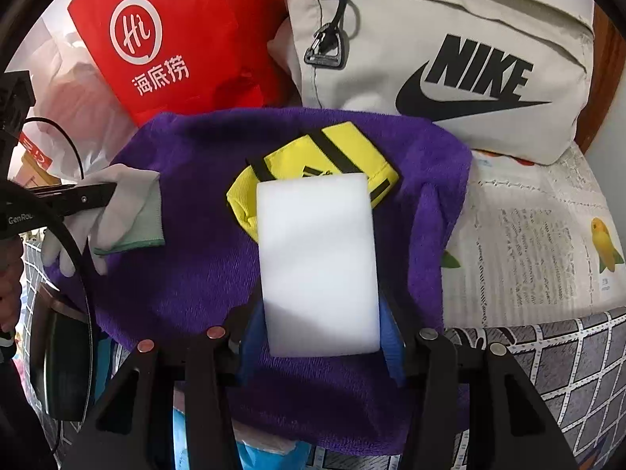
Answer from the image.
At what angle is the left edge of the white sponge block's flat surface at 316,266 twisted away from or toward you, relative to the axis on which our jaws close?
2 degrees away from me
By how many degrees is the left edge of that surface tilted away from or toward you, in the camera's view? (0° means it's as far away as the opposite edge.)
3 degrees away from me
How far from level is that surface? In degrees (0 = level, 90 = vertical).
25 degrees
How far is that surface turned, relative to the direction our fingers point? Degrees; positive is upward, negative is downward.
20
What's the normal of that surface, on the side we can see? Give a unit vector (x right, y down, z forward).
[-0.07, -0.05, -1.00]
